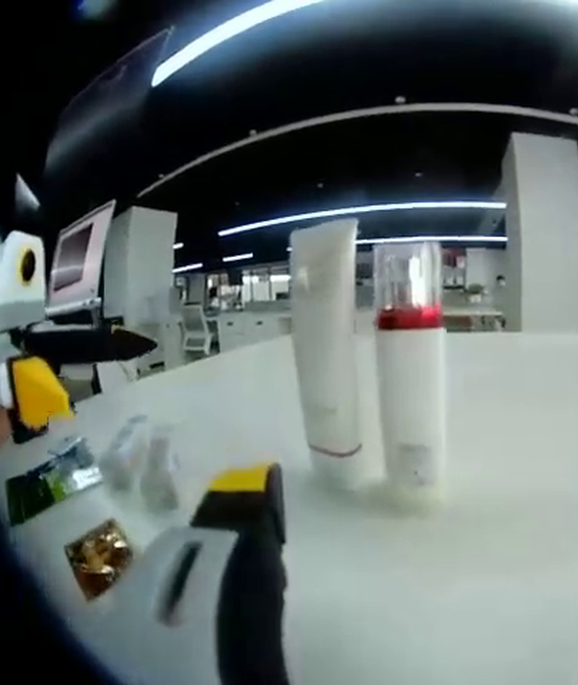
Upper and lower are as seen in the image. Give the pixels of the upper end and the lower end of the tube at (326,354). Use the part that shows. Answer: (326,220) and (341,488)
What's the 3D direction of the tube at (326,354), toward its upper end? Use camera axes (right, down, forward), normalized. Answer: x=-0.06, y=-0.99, z=-0.12
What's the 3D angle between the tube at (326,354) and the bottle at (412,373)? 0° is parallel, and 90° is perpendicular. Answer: 4 degrees
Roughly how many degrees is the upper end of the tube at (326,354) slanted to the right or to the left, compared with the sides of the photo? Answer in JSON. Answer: {"direction": "left", "degrees": 3}
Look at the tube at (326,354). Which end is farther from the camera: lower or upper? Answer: Lower
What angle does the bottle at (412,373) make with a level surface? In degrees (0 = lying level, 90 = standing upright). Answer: 86 degrees
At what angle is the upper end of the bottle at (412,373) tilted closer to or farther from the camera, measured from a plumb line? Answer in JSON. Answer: {"direction": "farther", "degrees": 4}
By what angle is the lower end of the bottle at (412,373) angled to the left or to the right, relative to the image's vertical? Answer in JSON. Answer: {"direction": "right", "degrees": 3}
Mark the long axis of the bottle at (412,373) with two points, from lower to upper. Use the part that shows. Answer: (419,504) and (407,242)
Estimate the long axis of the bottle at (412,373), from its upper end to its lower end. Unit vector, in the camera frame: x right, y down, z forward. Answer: x=0.06, y=1.00, z=0.05
